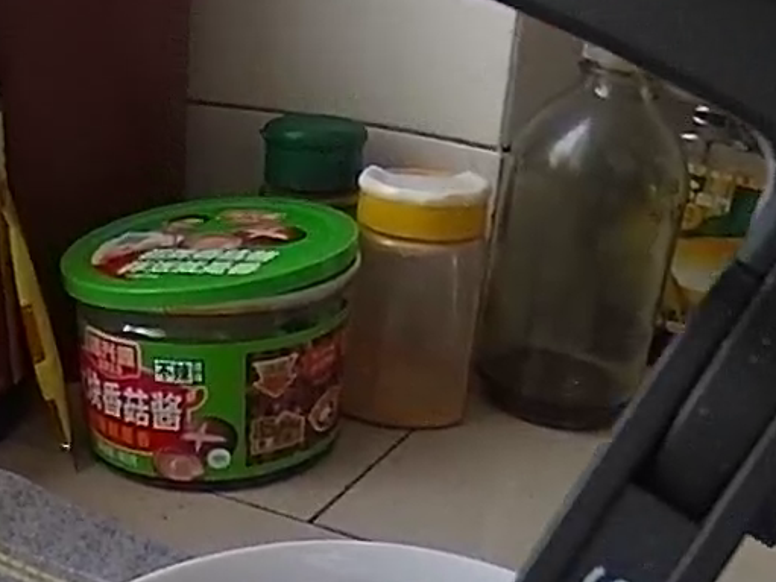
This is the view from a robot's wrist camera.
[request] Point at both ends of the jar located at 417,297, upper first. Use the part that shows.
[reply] 431,168 and 404,428
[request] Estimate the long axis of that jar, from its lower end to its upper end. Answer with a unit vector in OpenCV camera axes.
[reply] [0.08, -0.96, -0.26]
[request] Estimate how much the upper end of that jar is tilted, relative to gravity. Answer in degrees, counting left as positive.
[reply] 0
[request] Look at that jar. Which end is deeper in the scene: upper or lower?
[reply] Lower.
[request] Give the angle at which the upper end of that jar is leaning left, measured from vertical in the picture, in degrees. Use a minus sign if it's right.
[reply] -6
